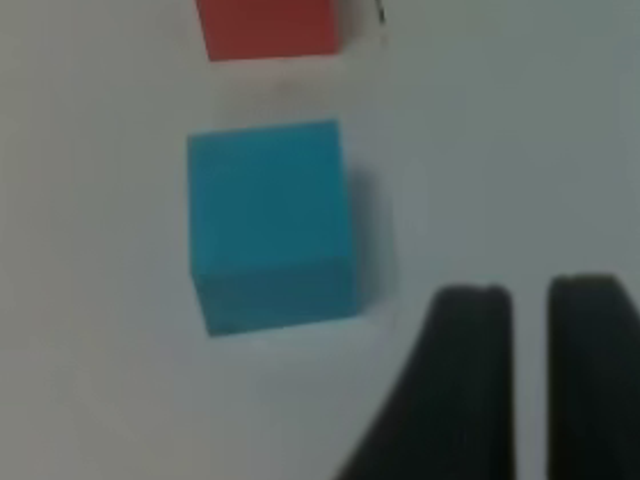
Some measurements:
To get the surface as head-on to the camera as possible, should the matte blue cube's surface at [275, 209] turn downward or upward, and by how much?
turn it 28° downward
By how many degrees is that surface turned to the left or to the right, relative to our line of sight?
6° to the left
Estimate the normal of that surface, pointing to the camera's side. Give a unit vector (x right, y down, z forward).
x=-0.06, y=-0.45, z=-0.89
